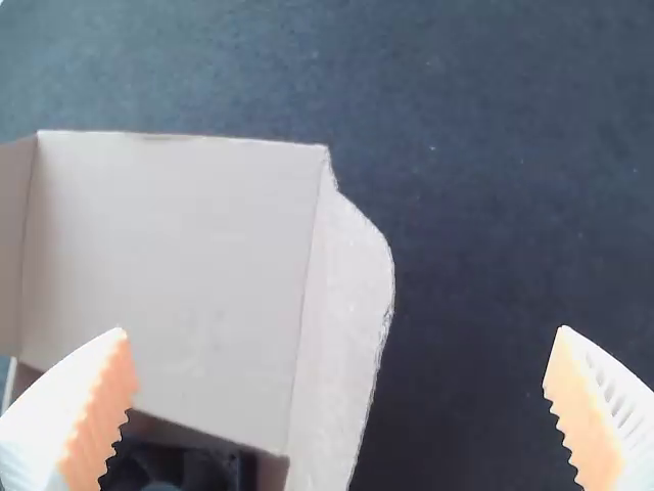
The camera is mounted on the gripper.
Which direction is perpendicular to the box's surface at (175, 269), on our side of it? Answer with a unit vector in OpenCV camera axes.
[-0.20, 0.01, -0.98]

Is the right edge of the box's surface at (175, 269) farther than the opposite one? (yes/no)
No

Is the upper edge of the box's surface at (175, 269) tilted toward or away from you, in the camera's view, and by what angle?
Toward by 3°

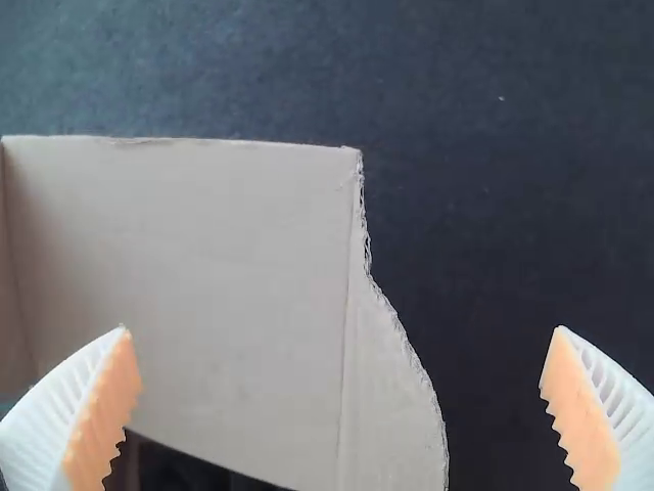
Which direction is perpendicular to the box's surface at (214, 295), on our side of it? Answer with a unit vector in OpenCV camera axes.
[-0.29, 0.21, -0.93]

